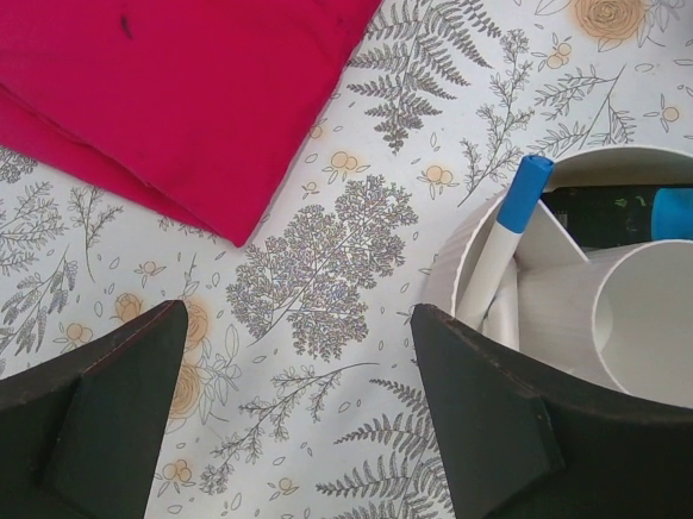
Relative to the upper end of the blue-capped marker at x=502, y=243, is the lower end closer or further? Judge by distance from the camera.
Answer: Further.
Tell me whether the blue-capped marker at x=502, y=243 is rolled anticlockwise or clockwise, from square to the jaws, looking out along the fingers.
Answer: Clockwise.
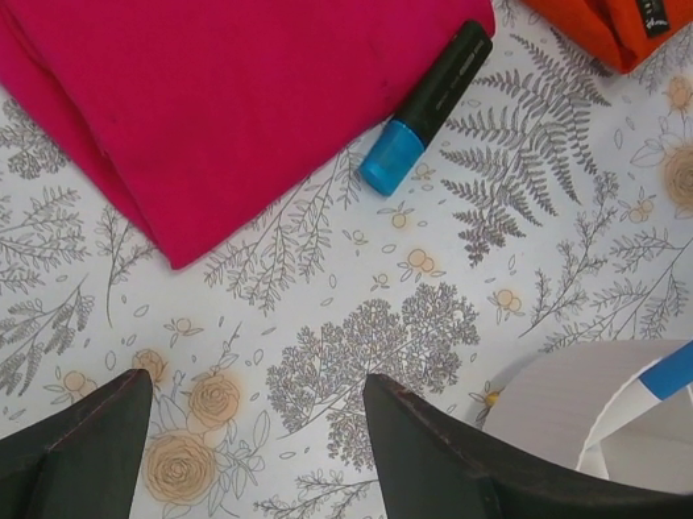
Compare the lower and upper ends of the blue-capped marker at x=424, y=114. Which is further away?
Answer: The upper end.
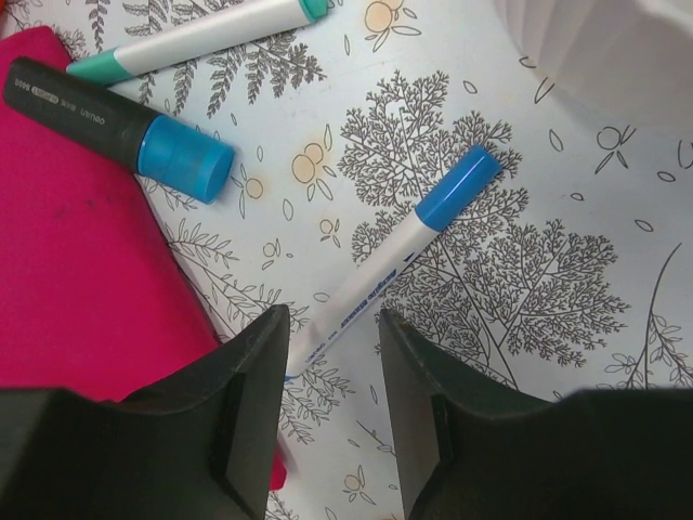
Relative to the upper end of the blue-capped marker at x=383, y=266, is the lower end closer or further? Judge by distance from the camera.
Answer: Further.
